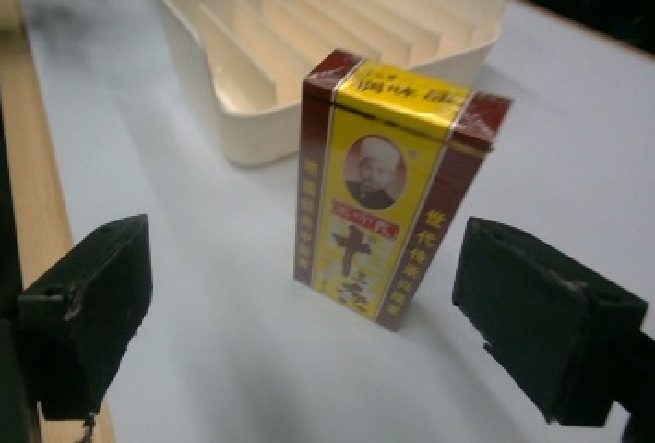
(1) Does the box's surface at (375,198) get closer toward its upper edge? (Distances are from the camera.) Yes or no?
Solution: yes
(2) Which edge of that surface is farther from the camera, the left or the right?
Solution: the left edge
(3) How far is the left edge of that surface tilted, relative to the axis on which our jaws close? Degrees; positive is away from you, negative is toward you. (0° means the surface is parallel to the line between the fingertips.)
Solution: 32
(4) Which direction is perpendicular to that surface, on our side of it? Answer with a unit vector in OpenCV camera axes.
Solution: x=-0.45, y=0.67, z=-0.59
